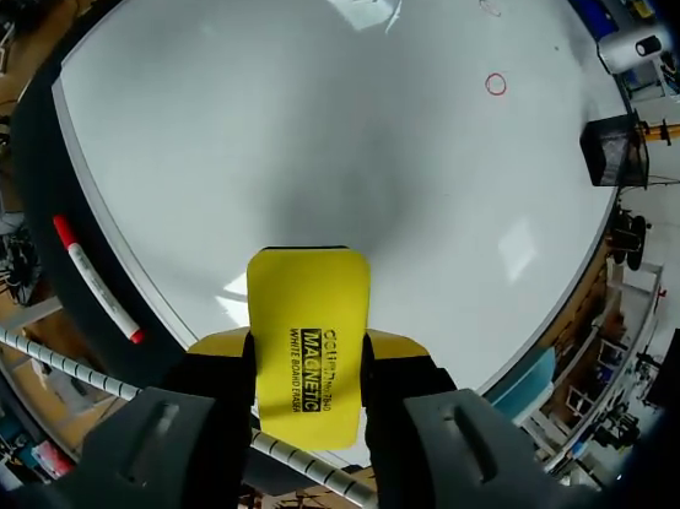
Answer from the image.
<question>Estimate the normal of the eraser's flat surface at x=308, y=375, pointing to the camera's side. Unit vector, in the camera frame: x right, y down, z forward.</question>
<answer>[0.11, 0.09, -0.99]</answer>
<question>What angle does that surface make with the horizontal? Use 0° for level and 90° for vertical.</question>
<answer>7°.</answer>
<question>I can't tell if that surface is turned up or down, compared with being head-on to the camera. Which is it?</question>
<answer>Down.</answer>
